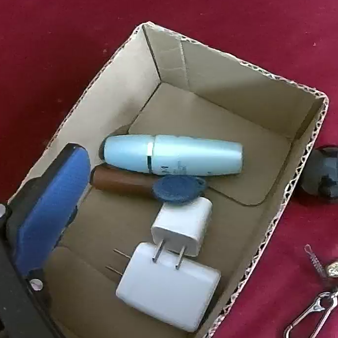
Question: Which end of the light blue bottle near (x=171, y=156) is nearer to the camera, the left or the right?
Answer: right

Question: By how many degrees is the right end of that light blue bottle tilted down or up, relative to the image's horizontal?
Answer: down by 4 deg

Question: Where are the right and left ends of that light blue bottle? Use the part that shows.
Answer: (x=243, y=159) and (x=100, y=149)

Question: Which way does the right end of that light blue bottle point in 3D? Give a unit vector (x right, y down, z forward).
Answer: [0.99, 0.06, -0.16]

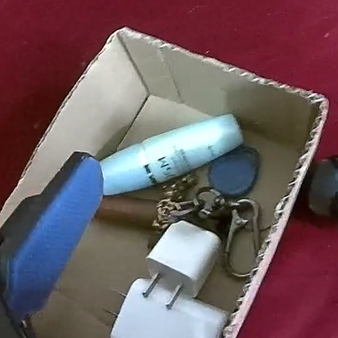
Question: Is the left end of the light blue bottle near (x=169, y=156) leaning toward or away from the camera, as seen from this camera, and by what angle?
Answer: away by 3 deg

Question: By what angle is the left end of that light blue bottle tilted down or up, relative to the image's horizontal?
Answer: down by 22 deg

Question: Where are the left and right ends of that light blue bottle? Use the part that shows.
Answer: (x=99, y=184) and (x=239, y=126)

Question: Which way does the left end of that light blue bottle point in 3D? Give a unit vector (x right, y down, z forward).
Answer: [-0.92, 0.39, 0.07]

